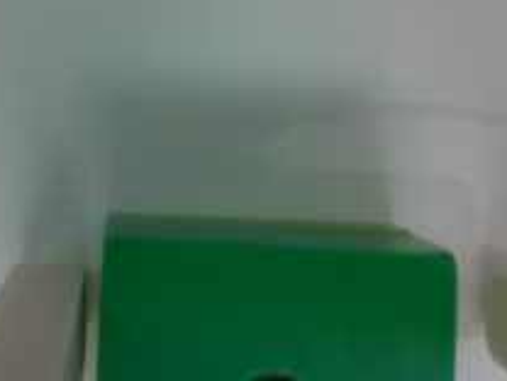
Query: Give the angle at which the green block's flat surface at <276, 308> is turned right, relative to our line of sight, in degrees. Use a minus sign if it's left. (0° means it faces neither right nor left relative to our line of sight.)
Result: 11
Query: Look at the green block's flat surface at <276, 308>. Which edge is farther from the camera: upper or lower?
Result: the lower edge
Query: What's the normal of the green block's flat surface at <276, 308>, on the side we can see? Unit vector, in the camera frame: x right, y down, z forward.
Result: [0.17, 0.08, -0.98]
